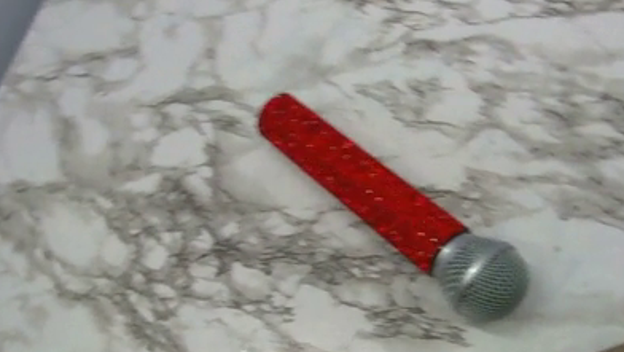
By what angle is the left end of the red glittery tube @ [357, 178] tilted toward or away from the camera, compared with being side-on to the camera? 33 deg away.
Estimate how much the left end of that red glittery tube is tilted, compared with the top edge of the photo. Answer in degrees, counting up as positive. 39
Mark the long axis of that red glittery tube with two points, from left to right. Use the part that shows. [266, 104] and [447, 252]
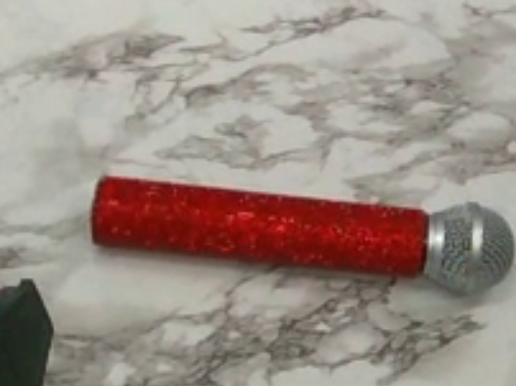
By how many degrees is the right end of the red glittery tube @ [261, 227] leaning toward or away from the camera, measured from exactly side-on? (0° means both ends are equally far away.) 3 deg toward.
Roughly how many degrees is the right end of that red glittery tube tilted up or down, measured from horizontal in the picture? 6 deg down.
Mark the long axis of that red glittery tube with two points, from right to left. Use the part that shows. [425, 245] and [92, 209]
